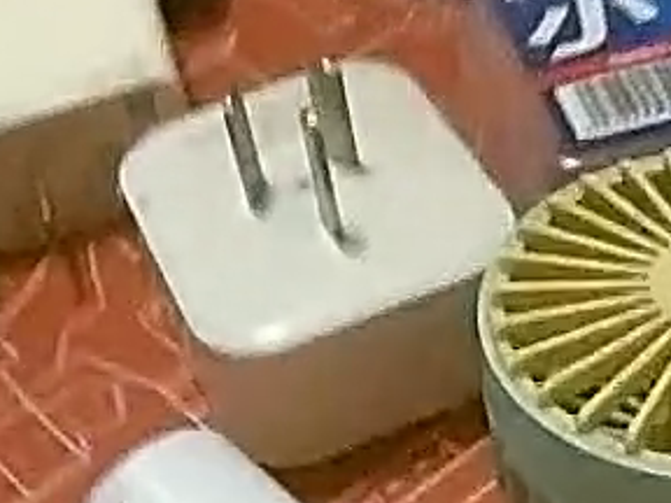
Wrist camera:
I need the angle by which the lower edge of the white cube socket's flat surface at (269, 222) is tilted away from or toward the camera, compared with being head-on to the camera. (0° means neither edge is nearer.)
49° toward
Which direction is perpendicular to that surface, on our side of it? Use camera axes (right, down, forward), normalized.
x=-0.19, y=-0.72, z=-0.66
